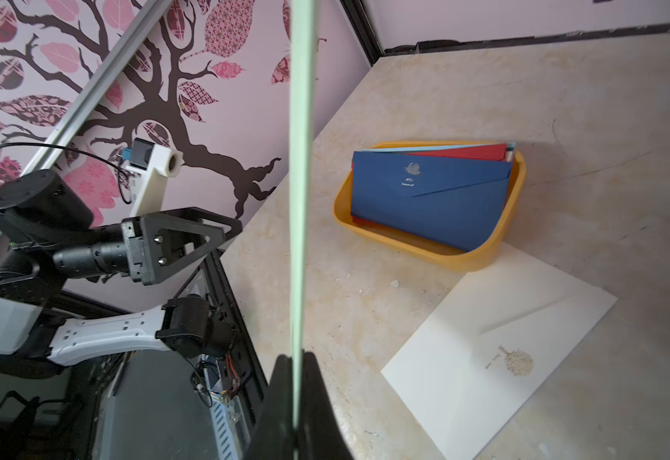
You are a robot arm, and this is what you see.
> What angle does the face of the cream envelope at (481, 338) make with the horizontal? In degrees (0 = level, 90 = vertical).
0 deg
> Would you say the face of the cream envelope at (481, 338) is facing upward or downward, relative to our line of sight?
up
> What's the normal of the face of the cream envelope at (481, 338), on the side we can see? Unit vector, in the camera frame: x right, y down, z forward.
(-0.50, -0.48, -0.72)
